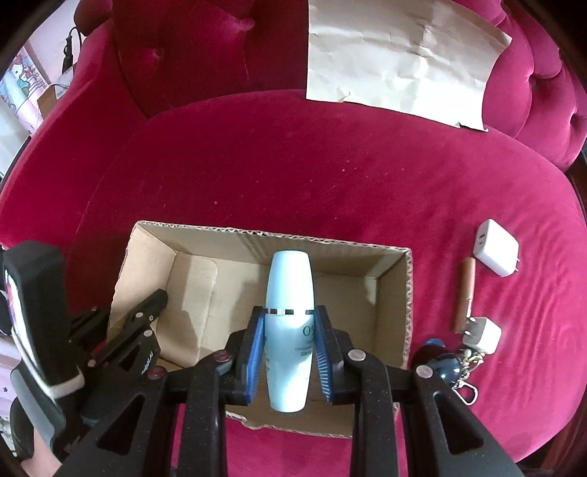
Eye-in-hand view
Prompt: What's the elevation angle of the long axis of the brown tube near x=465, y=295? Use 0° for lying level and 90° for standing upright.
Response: 6 deg

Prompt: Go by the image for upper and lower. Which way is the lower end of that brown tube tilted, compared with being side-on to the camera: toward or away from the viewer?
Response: toward

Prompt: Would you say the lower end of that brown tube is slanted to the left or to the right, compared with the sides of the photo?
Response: left

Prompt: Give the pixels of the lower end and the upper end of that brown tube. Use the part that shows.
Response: x=458, y=333 and x=470, y=257

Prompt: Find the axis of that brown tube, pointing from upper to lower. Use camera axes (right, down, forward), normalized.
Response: (-0.26, 0.94, -0.23)

